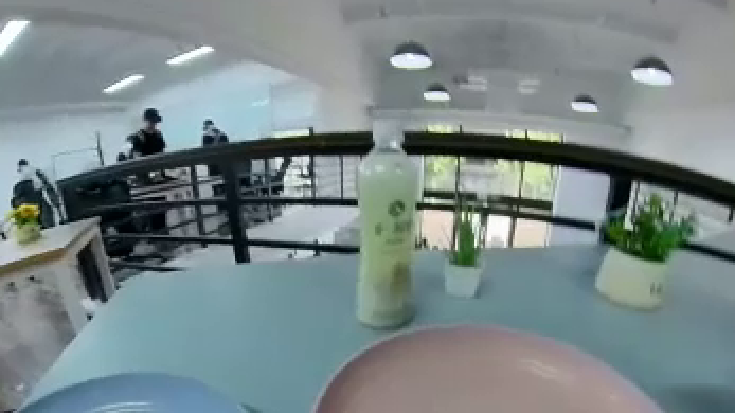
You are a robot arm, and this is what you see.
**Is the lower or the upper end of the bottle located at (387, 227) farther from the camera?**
the lower end

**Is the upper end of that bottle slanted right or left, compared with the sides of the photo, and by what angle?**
right by 2 degrees

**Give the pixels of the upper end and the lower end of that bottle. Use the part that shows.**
(389, 121) and (382, 327)

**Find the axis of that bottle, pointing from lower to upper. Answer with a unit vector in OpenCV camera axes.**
(0.01, -1.00, -0.09)

